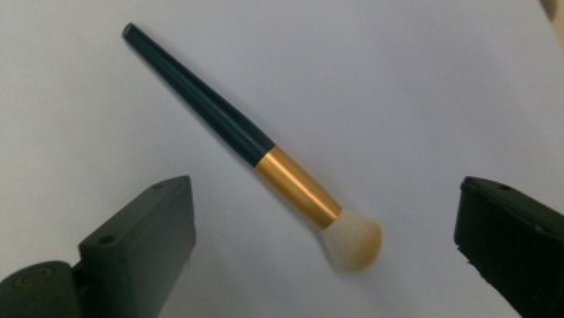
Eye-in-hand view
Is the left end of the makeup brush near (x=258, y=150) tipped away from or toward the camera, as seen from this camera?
away from the camera
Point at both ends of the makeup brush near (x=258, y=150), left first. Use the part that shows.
(x=125, y=27) and (x=375, y=258)
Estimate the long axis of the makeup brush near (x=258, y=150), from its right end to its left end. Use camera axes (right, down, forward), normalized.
(-0.73, -0.68, 0.08)
